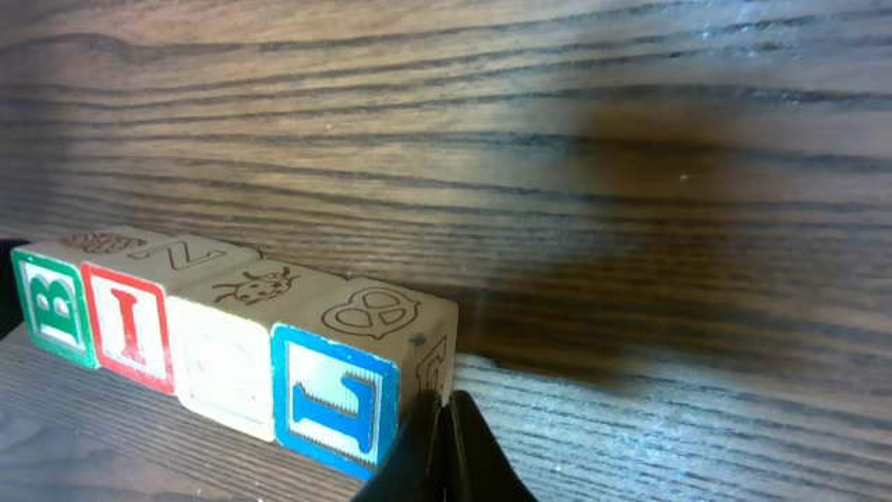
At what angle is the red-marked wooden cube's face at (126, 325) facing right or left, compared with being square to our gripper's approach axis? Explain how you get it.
Normal (right, down, forward): x=-0.37, y=0.23, z=-0.90
Fingers: x=0.00, y=-0.42, z=0.91
Result: 22 degrees left.
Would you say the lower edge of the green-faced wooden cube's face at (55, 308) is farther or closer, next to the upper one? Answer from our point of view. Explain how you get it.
Normal (right, down, forward): x=-0.36, y=0.24, z=-0.90
Result: Farther.
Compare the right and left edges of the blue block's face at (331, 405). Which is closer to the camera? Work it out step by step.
Normal (right, down, forward): x=-0.36, y=0.25, z=-0.90
Result: Right.
